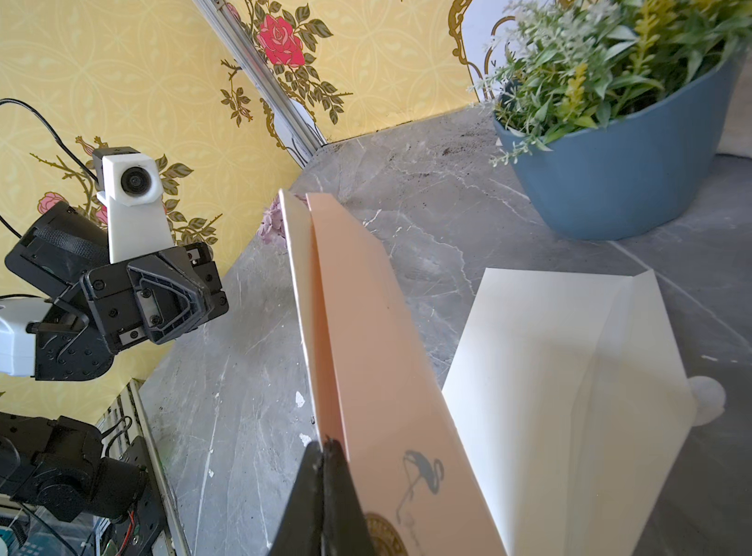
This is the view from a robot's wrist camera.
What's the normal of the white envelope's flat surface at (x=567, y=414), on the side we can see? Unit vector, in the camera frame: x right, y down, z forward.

x=-0.46, y=-0.60, z=-0.65

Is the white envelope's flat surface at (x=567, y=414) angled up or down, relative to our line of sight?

up

